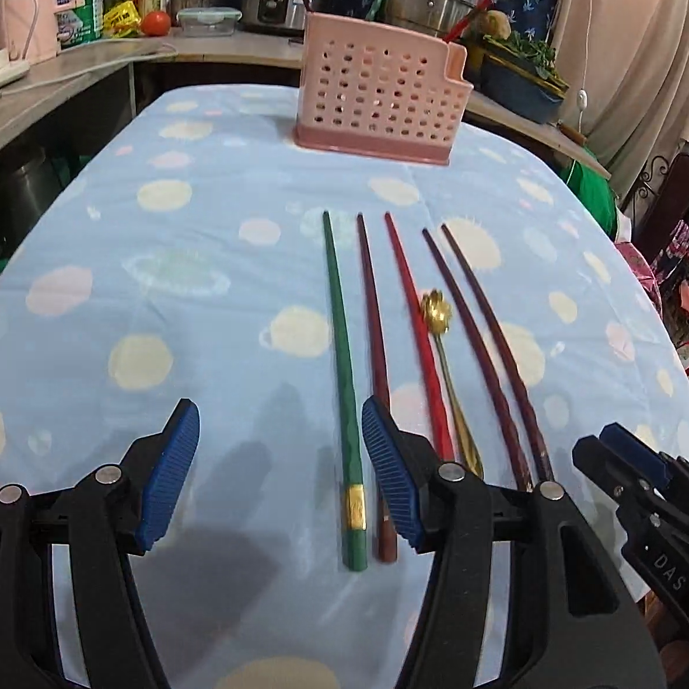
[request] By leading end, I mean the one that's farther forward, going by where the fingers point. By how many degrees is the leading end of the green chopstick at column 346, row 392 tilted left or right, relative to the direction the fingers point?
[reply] Right by 1°
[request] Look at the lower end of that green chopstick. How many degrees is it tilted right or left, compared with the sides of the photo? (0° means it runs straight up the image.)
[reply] Right by 5°
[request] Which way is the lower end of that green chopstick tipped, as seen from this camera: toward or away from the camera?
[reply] Toward the camera
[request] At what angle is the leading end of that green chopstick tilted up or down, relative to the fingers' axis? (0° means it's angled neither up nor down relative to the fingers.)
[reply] Up by 35°
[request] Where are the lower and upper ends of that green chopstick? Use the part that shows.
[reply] column 356, row 571 and column 325, row 211
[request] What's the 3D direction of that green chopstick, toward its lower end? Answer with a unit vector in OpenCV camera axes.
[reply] [0.09, 0.83, -0.55]
